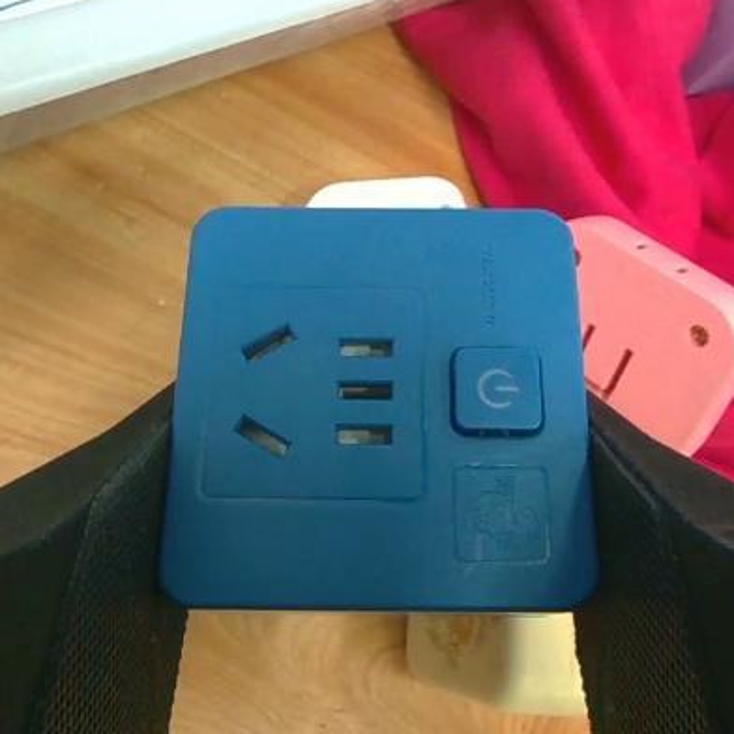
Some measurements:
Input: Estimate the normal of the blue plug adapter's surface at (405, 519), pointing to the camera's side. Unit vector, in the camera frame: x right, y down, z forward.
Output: [-0.03, -0.30, -0.95]
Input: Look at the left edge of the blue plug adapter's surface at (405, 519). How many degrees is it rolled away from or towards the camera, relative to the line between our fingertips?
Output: 0°
